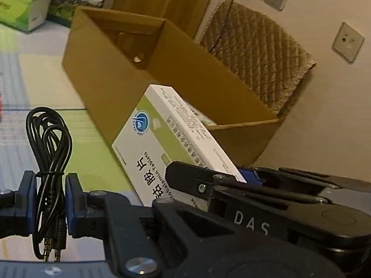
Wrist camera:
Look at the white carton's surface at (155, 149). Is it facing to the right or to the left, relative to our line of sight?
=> Left.
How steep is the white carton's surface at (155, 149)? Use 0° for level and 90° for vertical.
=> 86°.
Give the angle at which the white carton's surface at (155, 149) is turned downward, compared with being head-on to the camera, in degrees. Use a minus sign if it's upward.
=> 4
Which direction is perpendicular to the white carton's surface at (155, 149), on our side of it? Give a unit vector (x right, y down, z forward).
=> [-0.66, 0.03, -0.75]
